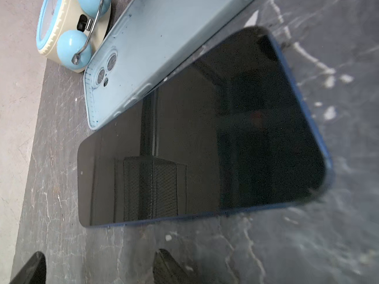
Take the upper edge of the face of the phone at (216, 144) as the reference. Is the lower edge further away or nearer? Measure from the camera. nearer
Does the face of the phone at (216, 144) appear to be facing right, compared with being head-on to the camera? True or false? false
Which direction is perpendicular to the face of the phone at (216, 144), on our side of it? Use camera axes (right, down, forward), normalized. [-0.51, -0.23, -0.83]
